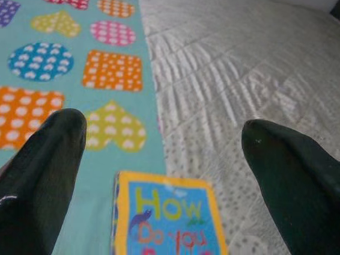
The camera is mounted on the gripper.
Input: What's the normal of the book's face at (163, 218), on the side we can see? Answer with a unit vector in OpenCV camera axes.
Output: [0.33, -0.64, -0.69]
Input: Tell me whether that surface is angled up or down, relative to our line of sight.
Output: up
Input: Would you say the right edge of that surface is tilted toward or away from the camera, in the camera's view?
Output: away
